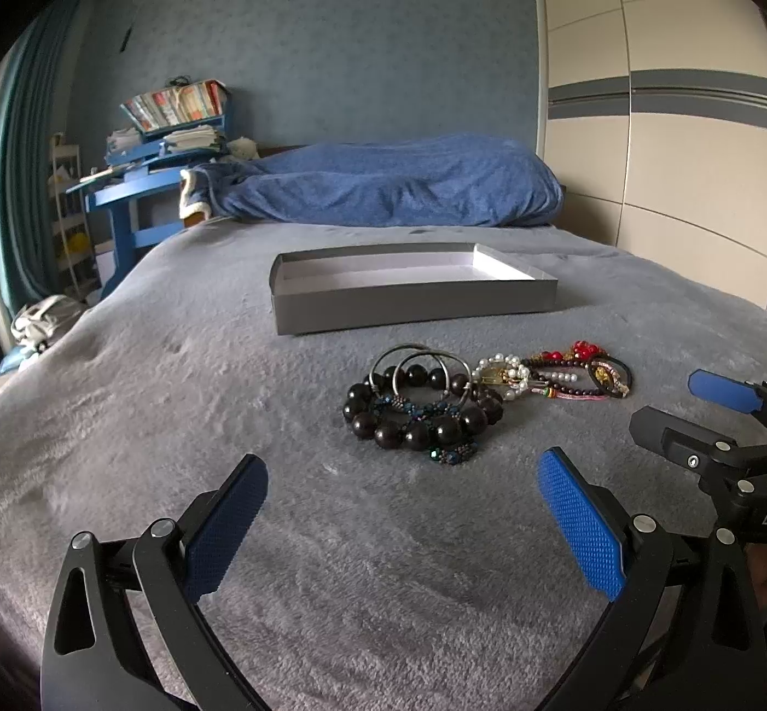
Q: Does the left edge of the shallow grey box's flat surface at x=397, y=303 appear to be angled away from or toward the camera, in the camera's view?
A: toward
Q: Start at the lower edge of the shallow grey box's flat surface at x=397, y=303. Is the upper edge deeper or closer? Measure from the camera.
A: closer
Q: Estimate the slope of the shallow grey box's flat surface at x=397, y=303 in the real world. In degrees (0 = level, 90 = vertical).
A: 87 degrees
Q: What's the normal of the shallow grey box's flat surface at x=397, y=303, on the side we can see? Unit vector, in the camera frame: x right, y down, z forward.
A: x=0.26, y=0.50, z=-0.83
